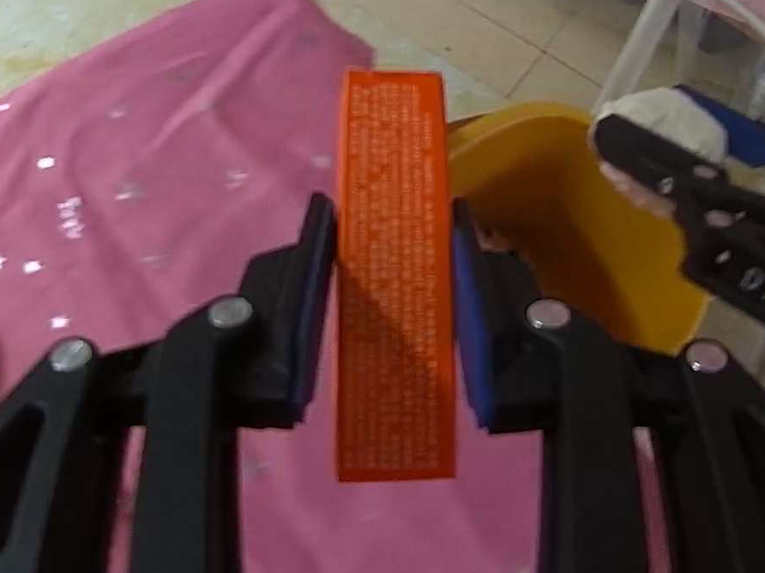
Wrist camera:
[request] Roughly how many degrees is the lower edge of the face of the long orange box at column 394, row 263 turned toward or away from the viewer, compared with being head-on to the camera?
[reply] 8 degrees toward
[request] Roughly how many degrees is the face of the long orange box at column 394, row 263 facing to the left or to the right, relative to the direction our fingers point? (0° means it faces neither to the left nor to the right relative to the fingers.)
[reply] 2 degrees left
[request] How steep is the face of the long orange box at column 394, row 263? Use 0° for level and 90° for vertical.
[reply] 10 degrees
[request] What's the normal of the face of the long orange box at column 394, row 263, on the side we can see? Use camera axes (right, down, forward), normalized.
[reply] (-0.01, -0.09, -1.00)
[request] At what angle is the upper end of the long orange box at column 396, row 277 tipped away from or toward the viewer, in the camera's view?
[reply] 7 degrees away
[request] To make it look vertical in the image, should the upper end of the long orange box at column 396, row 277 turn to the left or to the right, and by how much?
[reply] turn it 2 degrees right
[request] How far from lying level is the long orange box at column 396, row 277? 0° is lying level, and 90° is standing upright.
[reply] 10 degrees
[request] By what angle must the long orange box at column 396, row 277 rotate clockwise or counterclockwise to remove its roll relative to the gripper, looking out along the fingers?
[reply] turn it 2 degrees CW
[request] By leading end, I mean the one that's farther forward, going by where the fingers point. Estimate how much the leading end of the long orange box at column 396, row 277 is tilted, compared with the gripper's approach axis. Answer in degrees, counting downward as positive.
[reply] -48
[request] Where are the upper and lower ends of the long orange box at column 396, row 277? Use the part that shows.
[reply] column 388, row 69 and column 404, row 482
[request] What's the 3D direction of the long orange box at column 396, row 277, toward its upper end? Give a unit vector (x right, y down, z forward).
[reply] (-0.03, -1.00, 0.09)
